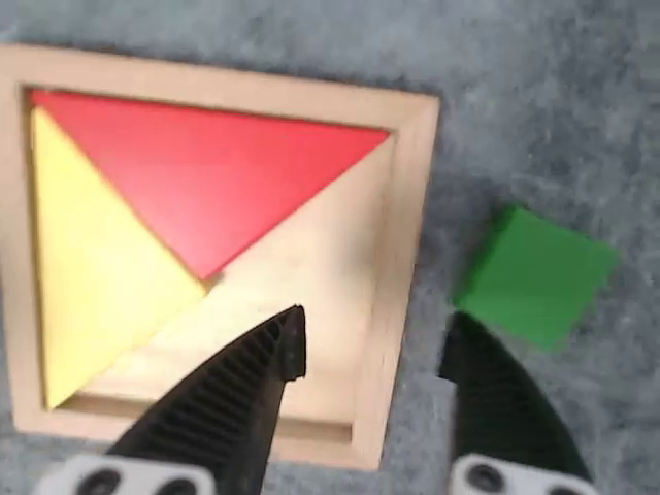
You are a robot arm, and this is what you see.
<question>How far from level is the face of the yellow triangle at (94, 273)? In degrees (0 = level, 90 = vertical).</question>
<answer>2°</answer>
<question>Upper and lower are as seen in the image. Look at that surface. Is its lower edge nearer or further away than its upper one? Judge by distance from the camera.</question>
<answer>Further away</answer>
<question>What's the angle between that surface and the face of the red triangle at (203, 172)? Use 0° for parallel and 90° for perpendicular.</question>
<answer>1°</answer>
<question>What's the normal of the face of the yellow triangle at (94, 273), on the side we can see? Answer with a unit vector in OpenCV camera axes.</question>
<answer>(-0.04, 0.24, -0.97)</answer>
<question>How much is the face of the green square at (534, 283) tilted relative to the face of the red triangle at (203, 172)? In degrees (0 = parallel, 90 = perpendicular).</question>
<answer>1°</answer>
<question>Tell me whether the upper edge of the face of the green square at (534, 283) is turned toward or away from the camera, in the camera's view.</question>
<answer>Toward</answer>
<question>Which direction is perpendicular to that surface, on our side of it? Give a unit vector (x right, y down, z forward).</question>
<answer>(-0.02, 0.25, -0.97)</answer>
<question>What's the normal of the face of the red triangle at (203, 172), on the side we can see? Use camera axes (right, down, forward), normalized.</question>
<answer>(-0.03, 0.26, -0.96)</answer>
